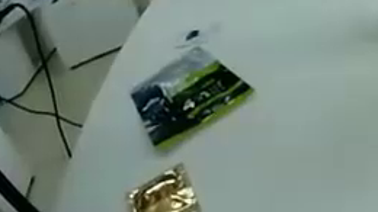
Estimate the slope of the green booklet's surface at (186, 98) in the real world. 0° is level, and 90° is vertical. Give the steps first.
Normal (right, down, forward): (-0.39, -0.75, -0.54)
Up: (-0.37, -0.75, -0.55)
Result: 1 deg.
